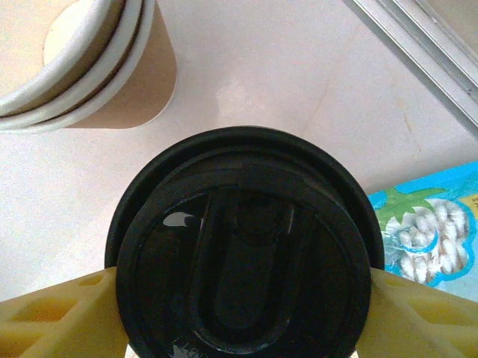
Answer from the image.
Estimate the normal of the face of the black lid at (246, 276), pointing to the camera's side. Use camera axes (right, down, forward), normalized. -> [-0.05, 0.15, -0.99]
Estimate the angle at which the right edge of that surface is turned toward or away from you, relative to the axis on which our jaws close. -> 2 degrees toward
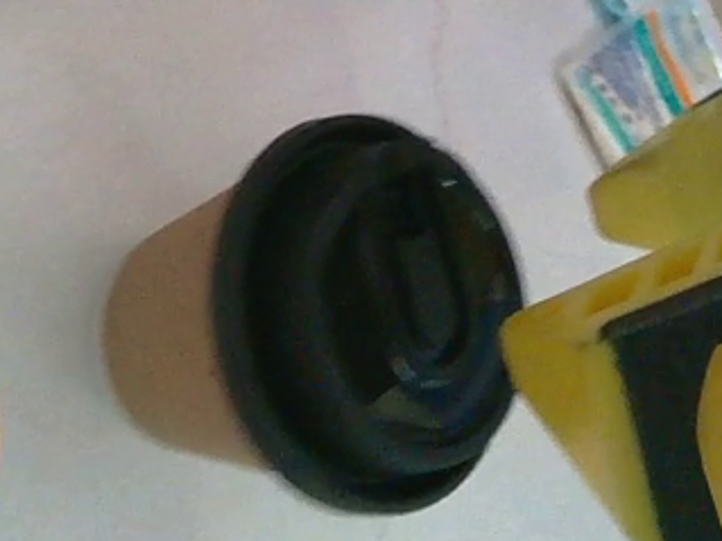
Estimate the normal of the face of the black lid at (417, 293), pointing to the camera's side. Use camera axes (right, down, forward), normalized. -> [0.61, -0.05, -0.79]
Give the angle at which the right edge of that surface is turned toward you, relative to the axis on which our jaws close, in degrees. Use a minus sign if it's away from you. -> -37
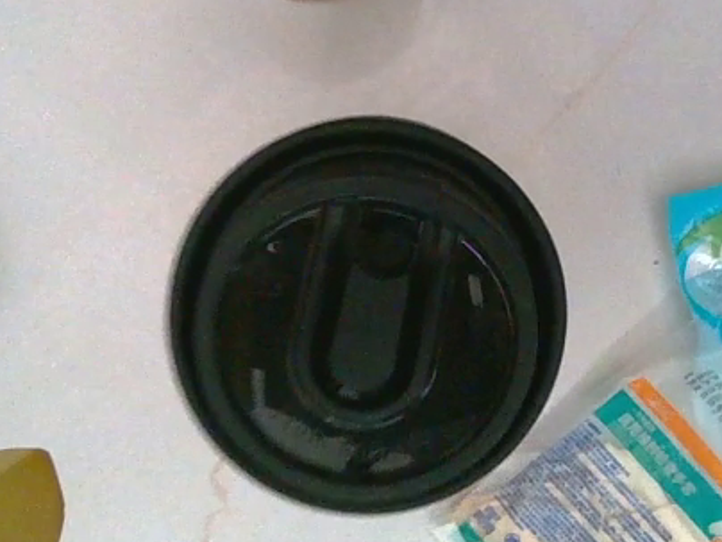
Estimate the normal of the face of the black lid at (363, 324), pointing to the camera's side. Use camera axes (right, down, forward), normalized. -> [0.05, 0.28, -0.96]
